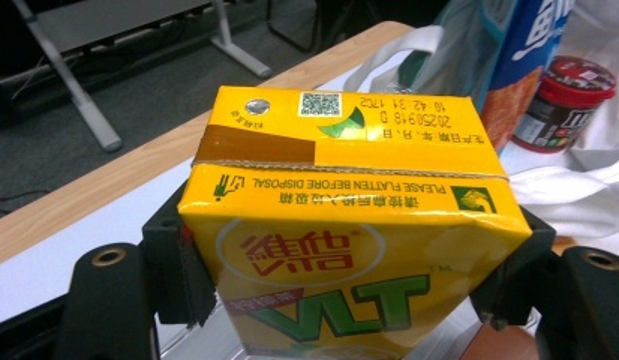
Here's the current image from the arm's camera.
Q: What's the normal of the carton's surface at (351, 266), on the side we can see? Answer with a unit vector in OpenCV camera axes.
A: x=-0.03, y=0.69, z=-0.72
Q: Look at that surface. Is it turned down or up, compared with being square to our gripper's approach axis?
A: down
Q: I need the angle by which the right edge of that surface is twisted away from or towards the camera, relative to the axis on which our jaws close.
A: towards by 3°
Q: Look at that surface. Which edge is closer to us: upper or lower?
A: upper
